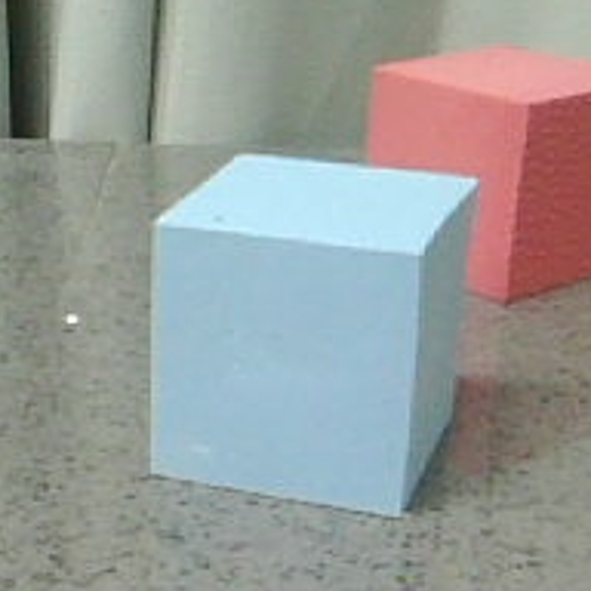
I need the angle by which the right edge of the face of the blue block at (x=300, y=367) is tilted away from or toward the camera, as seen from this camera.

Toward the camera by 17°

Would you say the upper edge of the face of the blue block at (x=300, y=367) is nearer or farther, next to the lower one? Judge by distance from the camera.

Nearer

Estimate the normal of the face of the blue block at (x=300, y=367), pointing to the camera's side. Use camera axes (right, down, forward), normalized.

(-0.27, 0.28, -0.92)

